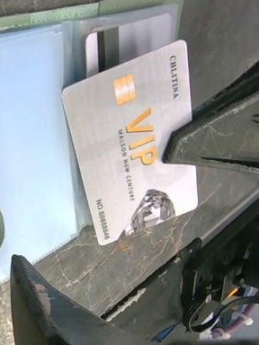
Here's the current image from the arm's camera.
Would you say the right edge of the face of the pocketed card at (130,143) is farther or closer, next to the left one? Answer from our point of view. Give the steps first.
Normal (right, down, forward): [0.45, 0.39, -0.80]
Result: farther
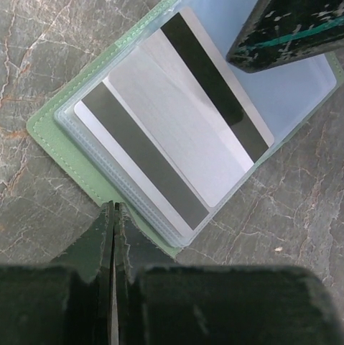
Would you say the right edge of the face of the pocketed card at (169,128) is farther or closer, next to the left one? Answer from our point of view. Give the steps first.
Normal (right, down, forward): [0.45, 0.11, -0.89]
Result: farther
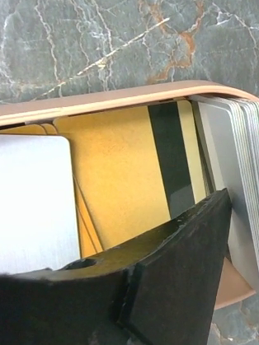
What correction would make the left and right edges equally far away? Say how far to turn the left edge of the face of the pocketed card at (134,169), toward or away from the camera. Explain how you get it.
Normal (right, down, forward): [0.08, 0.29, -0.95]
Result: turn it 5° away from the camera
